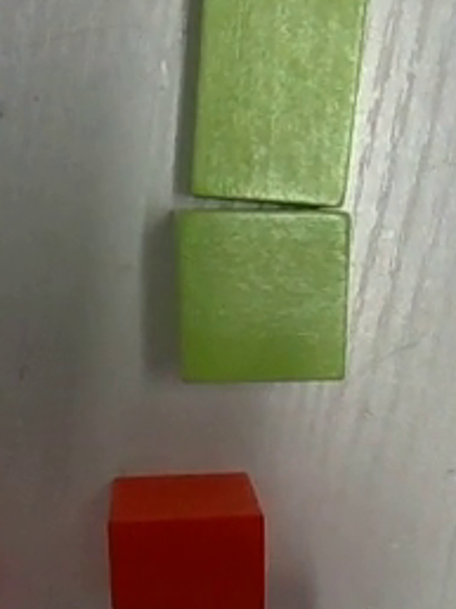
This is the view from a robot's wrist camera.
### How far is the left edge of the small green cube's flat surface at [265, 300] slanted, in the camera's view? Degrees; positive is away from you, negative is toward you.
-7

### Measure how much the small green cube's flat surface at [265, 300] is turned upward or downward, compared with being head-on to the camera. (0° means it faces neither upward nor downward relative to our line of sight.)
Down by 3°.

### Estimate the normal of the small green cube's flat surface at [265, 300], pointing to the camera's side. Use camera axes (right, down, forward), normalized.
[0.08, 0.06, -0.99]

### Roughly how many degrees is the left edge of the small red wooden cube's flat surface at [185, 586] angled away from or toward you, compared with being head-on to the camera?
Toward by 4°.

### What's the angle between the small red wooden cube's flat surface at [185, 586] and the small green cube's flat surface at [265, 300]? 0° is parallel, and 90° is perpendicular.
1°.

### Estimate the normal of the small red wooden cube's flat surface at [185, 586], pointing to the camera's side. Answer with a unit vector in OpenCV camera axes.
[0.10, 0.07, -0.99]

